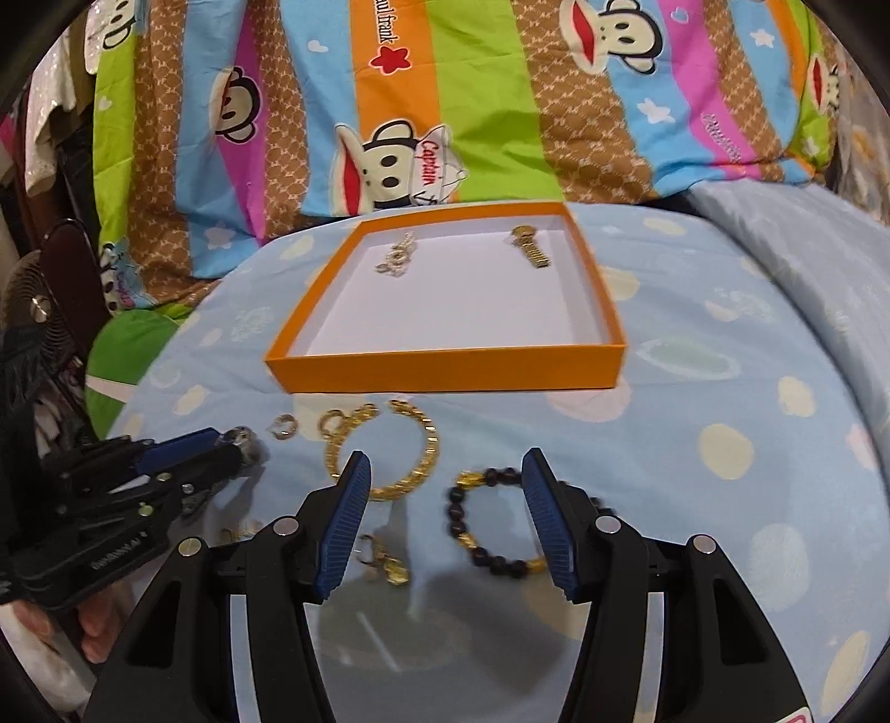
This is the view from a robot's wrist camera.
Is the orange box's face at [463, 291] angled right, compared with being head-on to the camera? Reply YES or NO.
NO
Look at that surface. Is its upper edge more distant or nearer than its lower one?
more distant
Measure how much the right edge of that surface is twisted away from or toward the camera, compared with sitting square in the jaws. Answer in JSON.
{"direction": "toward", "degrees": 10}
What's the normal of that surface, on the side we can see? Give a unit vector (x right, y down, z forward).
x=-0.18, y=-0.68, z=-0.71
